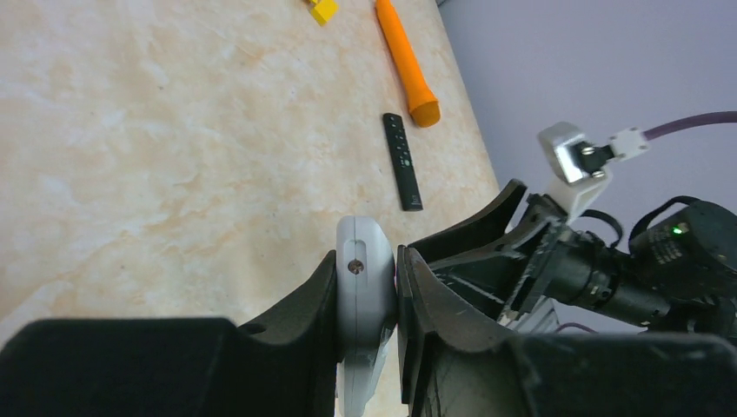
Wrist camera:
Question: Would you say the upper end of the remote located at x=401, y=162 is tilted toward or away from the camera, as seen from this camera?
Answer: away from the camera

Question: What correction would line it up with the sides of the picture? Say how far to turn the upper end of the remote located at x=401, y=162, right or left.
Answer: turn it 13° right

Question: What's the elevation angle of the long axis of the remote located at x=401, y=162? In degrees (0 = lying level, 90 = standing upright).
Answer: 0°

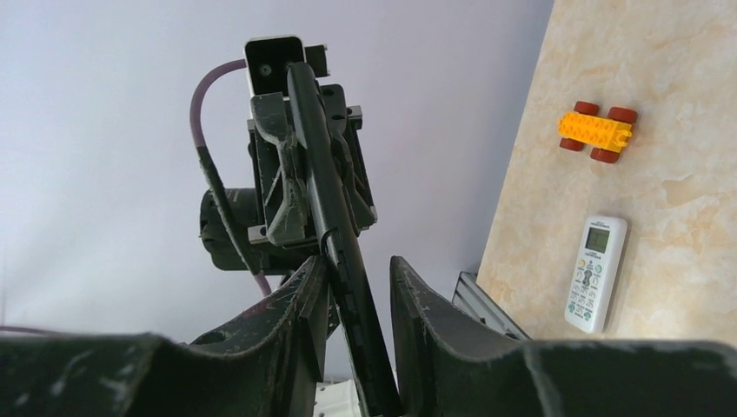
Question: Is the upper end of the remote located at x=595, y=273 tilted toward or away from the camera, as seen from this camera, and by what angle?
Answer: 7° toward the camera

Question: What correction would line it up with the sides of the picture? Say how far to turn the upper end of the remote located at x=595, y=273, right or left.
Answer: turn it 15° left

